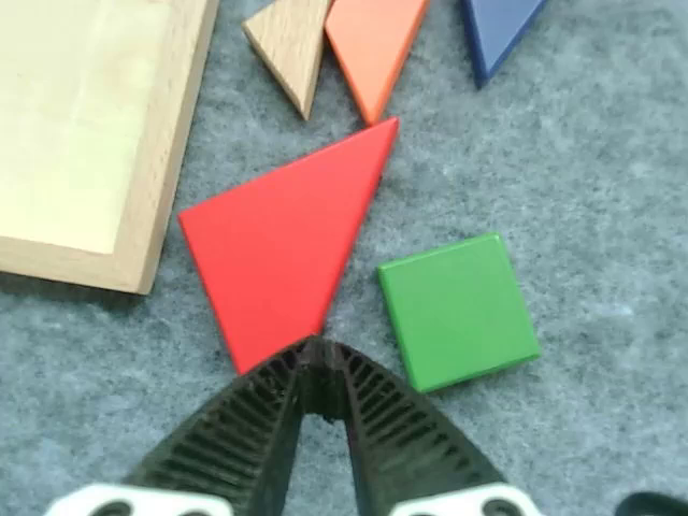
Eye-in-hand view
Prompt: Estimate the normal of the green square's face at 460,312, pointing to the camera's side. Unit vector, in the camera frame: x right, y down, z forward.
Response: (-0.04, -0.17, -0.98)

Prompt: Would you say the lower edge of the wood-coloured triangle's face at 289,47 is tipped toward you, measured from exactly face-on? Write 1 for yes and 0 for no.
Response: 1

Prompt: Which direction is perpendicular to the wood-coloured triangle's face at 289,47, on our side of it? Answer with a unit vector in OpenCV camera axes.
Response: (-0.06, -0.14, -0.99)

